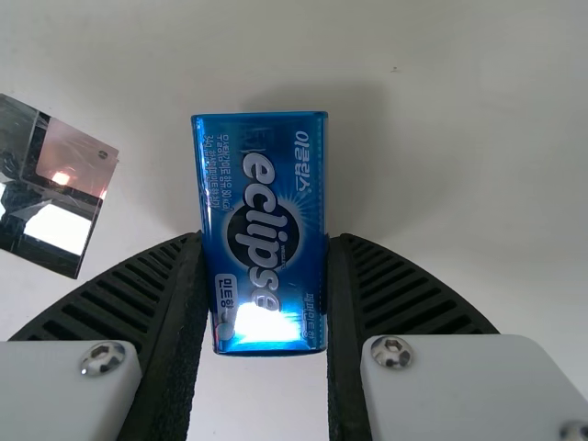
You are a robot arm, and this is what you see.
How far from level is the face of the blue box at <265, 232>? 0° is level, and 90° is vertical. 3°
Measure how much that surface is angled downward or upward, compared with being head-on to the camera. 15° downward
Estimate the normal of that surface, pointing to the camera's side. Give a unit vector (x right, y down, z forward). [0.00, 0.23, -0.97]
